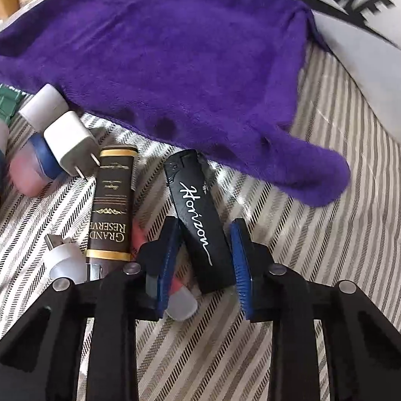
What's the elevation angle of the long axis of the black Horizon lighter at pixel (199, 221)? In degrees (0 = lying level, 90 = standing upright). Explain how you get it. Ends: upper (180, 151); lower (220, 289)
Axis, lower to upper (right, down, forward): [-0.27, -0.92, 0.29]
Up: [0.03, -0.29, -0.96]
Result: 1°
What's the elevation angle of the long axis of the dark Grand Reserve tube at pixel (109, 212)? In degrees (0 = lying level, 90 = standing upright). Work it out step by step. Ends: lower (105, 282); upper (119, 143)
Axis, upper to lower (right, down, forward): [0.03, 0.94, -0.34]
Up: [0.03, -0.29, -0.96]
Result: 3°
